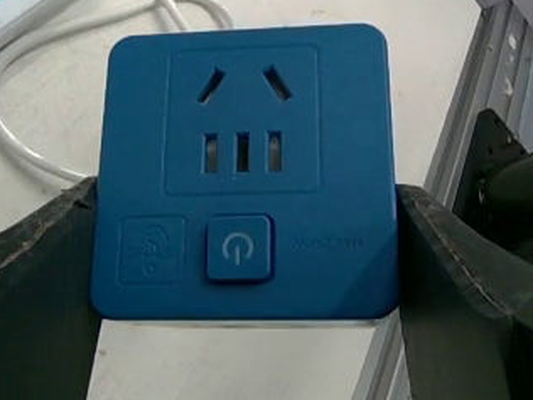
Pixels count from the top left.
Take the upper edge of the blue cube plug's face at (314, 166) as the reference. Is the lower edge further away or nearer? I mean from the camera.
Nearer.
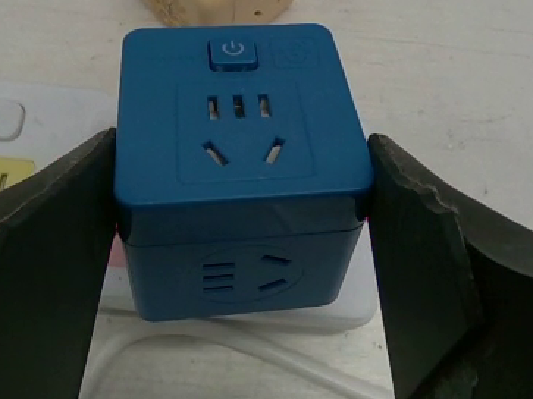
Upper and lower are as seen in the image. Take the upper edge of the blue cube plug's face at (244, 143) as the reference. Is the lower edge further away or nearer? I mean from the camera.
Nearer.
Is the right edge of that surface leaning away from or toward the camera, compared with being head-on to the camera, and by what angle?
3 degrees away.
